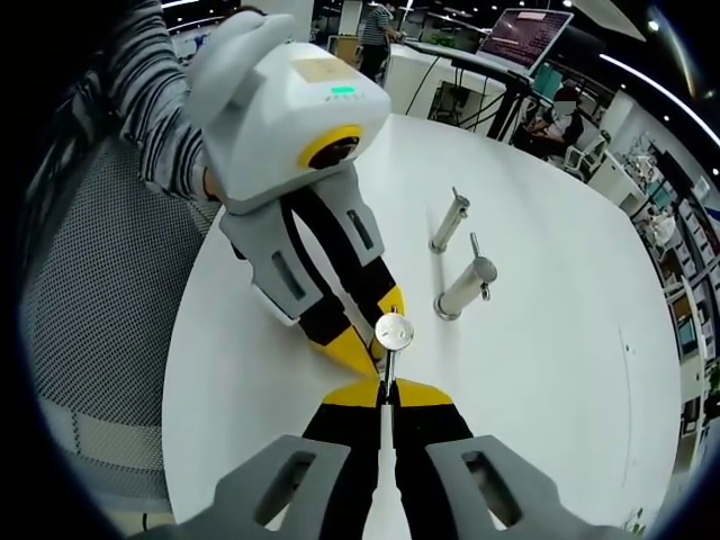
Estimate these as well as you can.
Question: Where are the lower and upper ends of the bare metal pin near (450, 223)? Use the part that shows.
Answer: (434, 252) and (466, 194)

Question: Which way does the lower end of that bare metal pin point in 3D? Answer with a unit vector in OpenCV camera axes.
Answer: [-0.09, 0.53, 0.84]

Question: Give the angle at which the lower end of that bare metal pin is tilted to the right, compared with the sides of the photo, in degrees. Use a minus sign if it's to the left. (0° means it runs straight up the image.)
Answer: -29

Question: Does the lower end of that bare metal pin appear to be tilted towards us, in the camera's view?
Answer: no

